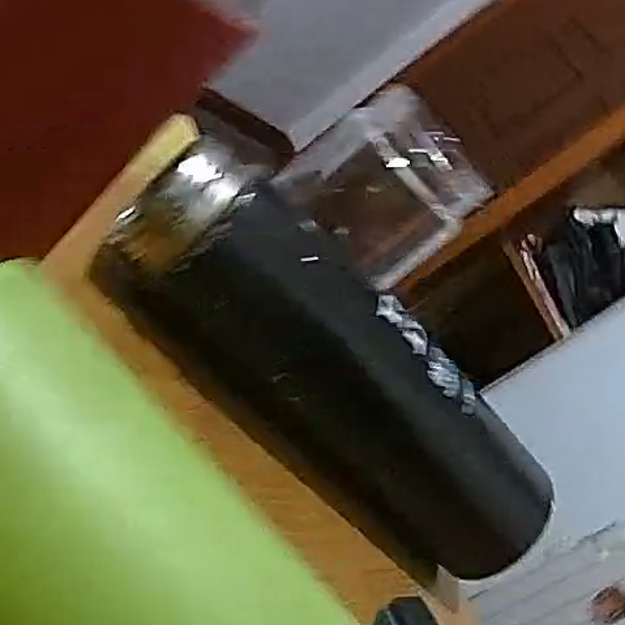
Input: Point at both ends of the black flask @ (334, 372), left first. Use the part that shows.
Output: (143, 191) and (517, 559)
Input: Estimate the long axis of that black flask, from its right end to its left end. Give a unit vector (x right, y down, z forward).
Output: (-0.67, -0.66, -0.35)
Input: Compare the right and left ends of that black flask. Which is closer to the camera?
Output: The left end.
